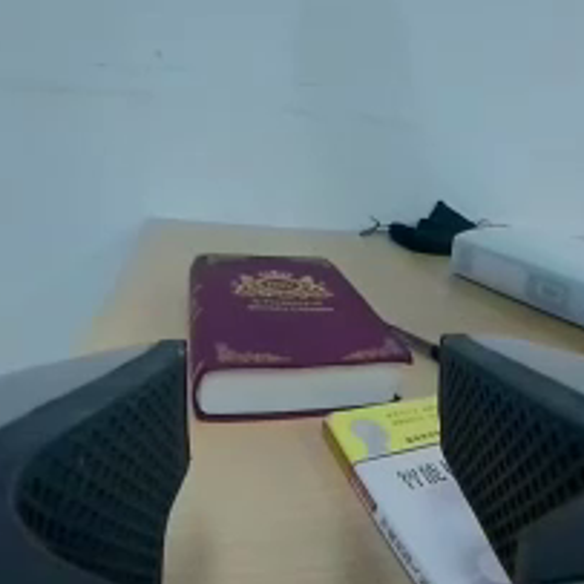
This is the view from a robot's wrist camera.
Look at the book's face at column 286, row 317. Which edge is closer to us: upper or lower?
the lower edge
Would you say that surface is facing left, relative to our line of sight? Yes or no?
no
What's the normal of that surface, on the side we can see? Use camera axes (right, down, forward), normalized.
(0.11, -0.91, -0.40)
